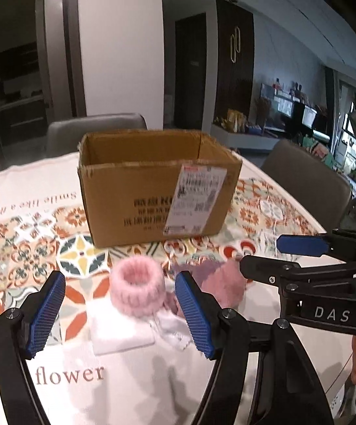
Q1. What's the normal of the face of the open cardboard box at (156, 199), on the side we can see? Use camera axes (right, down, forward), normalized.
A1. x=0.30, y=0.64, z=-0.71

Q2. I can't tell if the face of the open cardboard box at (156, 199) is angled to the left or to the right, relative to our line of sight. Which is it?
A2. to the right

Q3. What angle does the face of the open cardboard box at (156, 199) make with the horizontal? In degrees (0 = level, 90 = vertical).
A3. 90 degrees

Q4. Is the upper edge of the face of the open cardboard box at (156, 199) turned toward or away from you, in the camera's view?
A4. toward me

